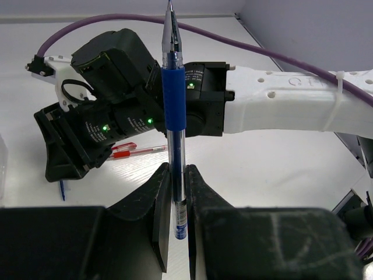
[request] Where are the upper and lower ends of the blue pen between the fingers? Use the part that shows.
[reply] 171,0 and 179,239
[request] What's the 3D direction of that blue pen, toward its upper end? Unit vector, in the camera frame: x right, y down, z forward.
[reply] [-0.01, -0.85, -0.53]
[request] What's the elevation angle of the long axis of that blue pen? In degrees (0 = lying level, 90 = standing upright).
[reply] 57 degrees
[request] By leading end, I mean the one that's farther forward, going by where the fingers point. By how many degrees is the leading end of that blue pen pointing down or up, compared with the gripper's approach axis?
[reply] 72 degrees up
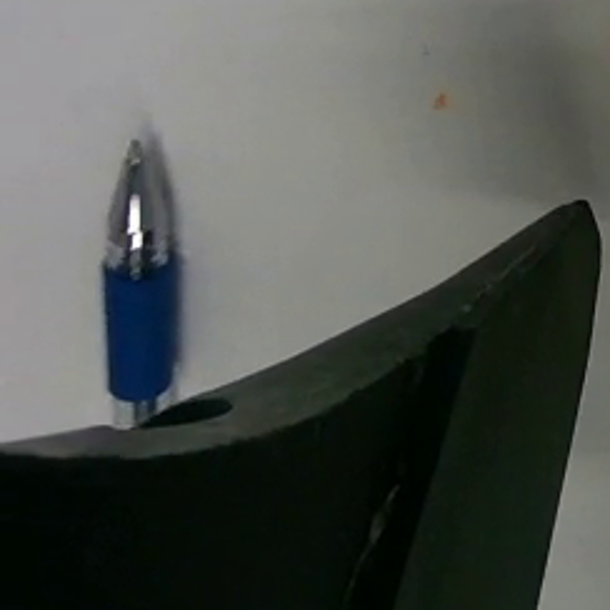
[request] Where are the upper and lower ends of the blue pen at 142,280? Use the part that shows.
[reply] 141,141 and 144,424
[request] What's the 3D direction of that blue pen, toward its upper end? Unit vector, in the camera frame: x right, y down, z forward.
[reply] [0.01, -0.80, -0.60]
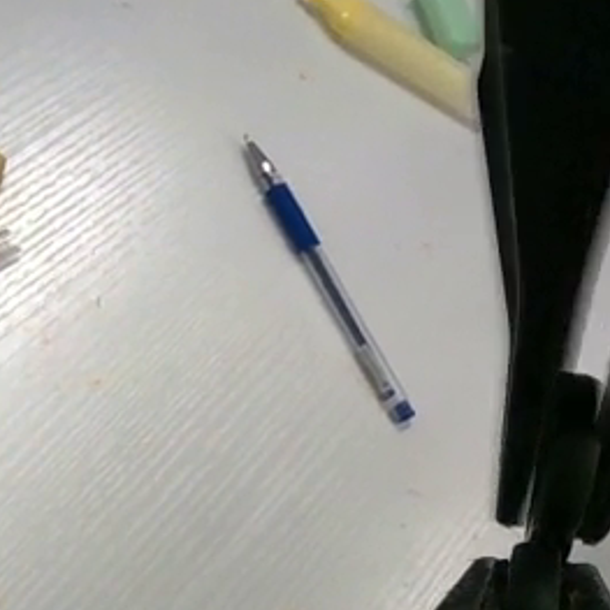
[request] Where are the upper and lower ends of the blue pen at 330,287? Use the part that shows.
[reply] 245,136 and 407,424
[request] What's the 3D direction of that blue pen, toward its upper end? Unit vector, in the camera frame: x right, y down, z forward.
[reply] [-0.47, -0.87, 0.15]
